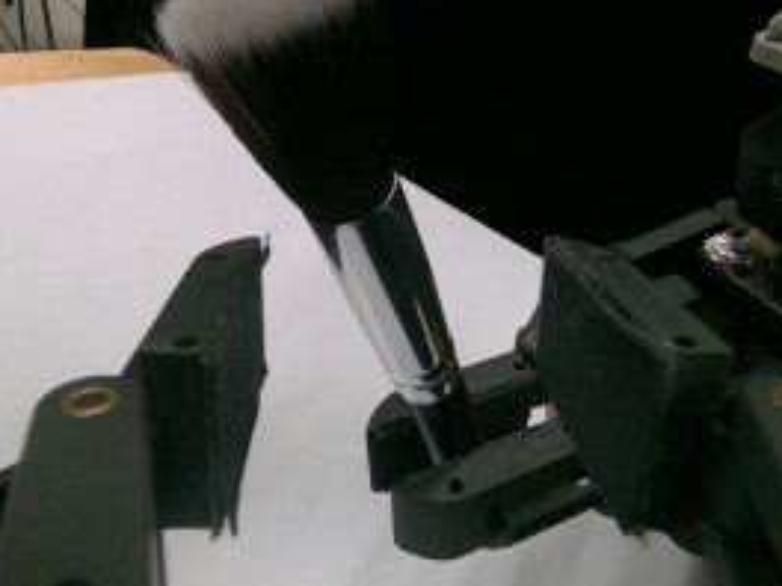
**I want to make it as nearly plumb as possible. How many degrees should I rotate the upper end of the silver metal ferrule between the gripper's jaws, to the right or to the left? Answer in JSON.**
{"turn": "right", "degrees": 30}

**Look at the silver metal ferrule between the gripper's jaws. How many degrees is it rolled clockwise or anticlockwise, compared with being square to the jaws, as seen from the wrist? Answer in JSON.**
{"direction": "anticlockwise", "degrees": 20}

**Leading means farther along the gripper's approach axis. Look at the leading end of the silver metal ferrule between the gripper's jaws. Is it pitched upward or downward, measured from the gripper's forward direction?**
Down

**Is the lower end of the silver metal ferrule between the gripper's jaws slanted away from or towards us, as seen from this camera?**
Away

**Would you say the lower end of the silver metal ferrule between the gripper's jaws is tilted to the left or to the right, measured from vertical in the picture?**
Right

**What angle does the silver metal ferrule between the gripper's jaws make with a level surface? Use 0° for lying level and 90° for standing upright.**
52 degrees

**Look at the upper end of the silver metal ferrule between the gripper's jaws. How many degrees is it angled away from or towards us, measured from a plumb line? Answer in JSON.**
{"direction": "towards", "degrees": 28}

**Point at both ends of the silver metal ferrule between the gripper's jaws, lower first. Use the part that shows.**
436,401 and 358,196

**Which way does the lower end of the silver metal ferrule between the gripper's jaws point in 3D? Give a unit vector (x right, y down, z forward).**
x=0.24, y=0.62, z=0.75

